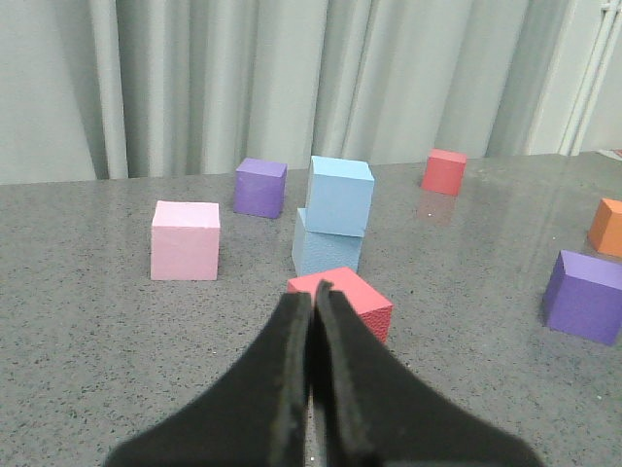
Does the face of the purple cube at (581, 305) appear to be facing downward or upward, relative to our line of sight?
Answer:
Down
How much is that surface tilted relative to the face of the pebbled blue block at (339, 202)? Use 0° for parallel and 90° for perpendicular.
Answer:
24°
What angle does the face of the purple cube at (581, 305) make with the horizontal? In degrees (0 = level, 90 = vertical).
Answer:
89°
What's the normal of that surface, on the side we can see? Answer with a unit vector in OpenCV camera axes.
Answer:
x=-0.37, y=0.35, z=-0.86
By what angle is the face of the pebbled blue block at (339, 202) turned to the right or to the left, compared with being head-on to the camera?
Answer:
Right by 5°
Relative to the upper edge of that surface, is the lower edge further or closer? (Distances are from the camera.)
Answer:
Further
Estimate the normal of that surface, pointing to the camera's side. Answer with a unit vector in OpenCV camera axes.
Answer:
x=0.03, y=0.44, z=-0.90
